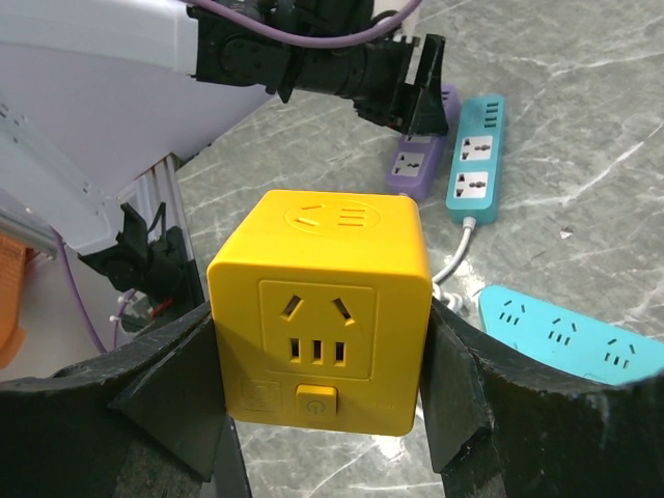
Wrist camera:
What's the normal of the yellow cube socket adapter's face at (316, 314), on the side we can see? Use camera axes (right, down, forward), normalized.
x=-0.11, y=0.40, z=-0.91
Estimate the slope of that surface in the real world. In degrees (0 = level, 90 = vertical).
54 deg.
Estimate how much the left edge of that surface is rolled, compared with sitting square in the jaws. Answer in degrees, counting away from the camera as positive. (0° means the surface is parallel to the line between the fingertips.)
4
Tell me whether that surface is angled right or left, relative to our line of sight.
Left.
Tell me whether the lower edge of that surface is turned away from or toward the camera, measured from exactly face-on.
Away.
